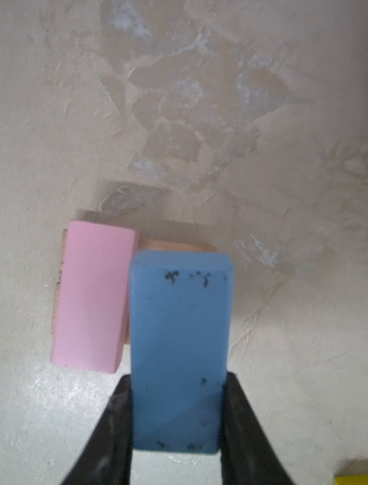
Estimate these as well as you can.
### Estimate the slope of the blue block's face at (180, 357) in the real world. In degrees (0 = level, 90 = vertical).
11°

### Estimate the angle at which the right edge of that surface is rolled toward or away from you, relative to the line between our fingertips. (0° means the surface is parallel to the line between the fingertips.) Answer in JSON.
{"direction": "toward", "degrees": 1}

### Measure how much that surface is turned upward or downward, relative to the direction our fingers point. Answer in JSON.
{"direction": "up", "degrees": 14}

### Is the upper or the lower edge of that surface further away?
the lower edge

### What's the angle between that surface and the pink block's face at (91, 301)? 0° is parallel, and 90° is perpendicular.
11°

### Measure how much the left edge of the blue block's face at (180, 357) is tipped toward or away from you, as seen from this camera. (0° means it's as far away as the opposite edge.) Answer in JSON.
{"direction": "toward", "degrees": 1}

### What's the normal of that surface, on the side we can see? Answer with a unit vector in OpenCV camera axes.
x=0.02, y=0.23, z=-0.97

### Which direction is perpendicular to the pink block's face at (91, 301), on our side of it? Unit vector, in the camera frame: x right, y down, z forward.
x=0.02, y=0.04, z=-1.00

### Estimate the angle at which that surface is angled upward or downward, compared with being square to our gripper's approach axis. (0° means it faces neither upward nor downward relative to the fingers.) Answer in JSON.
{"direction": "up", "degrees": 25}

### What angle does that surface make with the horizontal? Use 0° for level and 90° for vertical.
0°

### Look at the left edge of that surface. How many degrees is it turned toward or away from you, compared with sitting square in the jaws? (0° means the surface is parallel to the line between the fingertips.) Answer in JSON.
{"direction": "away", "degrees": 1}

